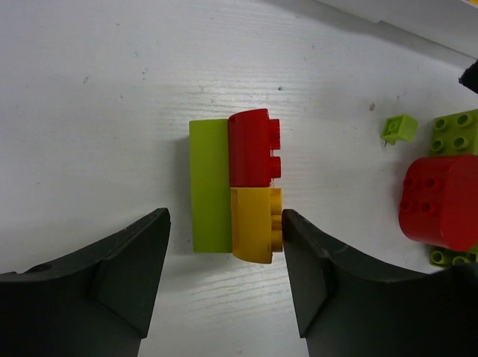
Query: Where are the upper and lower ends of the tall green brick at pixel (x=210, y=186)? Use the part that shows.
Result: (x=207, y=119) and (x=213, y=253)
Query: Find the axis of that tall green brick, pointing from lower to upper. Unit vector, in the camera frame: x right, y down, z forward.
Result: [-0.04, -1.00, -0.03]
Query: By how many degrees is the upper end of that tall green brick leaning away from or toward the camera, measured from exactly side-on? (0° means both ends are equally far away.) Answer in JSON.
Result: {"direction": "toward", "degrees": 3}
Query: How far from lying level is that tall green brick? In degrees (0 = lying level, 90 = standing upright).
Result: 1 deg.
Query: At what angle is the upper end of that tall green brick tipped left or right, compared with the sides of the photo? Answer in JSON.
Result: {"direction": "left", "degrees": 3}
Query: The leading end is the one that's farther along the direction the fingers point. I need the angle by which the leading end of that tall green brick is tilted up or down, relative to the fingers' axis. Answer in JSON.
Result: {"direction": "up", "degrees": 42}
